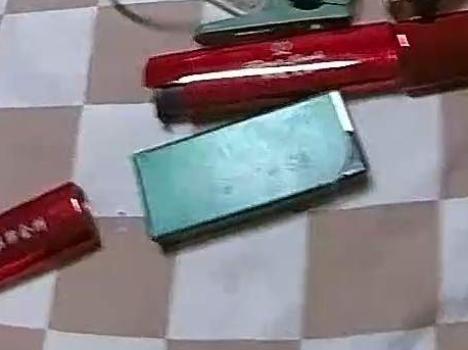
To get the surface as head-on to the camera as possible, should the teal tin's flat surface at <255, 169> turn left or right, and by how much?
turn it 8 deg right

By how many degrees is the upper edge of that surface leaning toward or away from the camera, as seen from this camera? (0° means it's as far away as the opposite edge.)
14 deg away

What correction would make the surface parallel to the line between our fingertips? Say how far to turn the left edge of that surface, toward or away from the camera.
turn it 9 deg toward the camera

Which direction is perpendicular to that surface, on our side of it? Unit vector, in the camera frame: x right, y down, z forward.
x=-0.17, y=-0.23, z=-0.96

